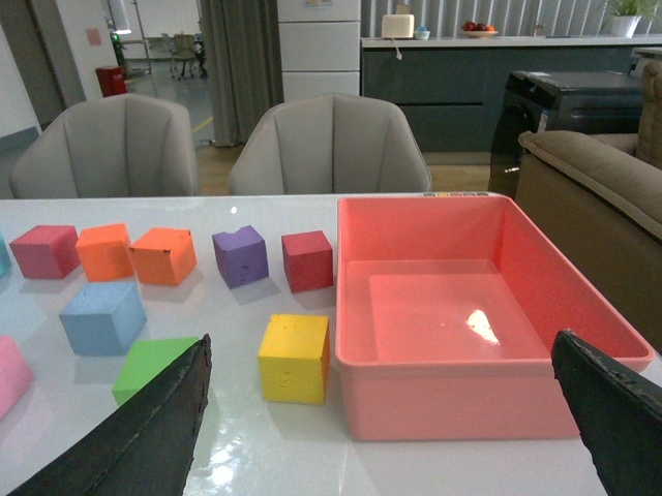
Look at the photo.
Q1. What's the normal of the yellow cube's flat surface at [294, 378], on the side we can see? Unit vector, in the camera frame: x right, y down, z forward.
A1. x=-0.12, y=0.50, z=-0.86

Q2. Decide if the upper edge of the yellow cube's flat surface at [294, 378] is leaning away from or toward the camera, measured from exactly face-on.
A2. Toward

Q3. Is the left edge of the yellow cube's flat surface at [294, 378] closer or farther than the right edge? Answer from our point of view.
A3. Farther

